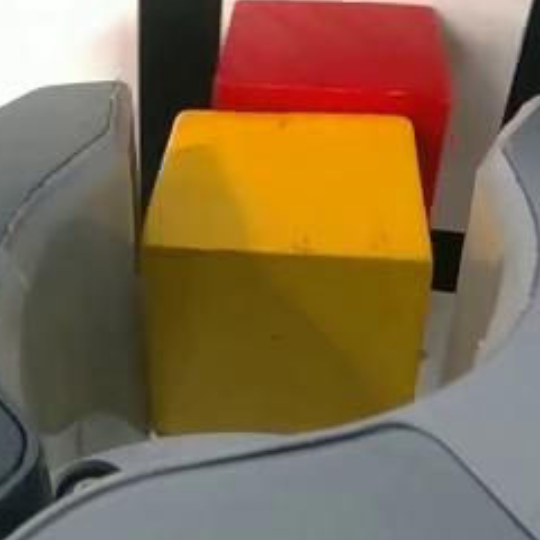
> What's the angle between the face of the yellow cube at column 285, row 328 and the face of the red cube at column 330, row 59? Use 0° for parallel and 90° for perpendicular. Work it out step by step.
Normal (right, down, forward): [-0.01, 0.54, -0.84]
Other normal: [0.07, -0.77, -0.63]
Result: 84 degrees
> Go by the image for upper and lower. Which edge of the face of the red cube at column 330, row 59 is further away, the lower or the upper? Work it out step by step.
Normal (right, down, forward): [0.07, -0.77, -0.63]
Result: upper
